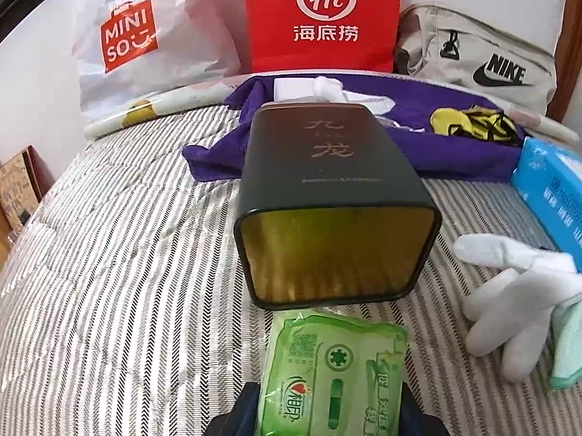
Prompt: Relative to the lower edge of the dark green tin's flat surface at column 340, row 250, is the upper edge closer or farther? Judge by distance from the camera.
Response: Closer

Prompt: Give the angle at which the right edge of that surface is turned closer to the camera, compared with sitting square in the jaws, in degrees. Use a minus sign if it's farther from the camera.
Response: -7

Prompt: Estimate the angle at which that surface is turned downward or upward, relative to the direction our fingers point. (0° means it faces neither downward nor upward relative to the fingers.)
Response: Downward by 44°

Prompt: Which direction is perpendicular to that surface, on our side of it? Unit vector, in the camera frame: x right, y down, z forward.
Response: [0.05, 0.64, -0.77]

